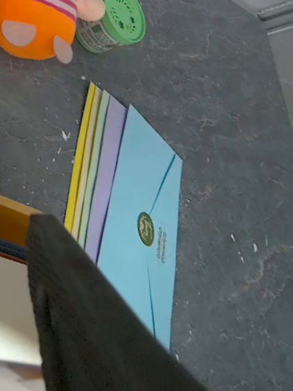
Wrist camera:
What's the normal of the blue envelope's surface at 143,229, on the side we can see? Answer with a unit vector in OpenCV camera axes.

(0.83, -0.09, -0.55)

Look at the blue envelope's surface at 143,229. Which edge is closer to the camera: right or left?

The left edge

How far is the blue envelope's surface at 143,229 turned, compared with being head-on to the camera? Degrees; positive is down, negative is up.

-4

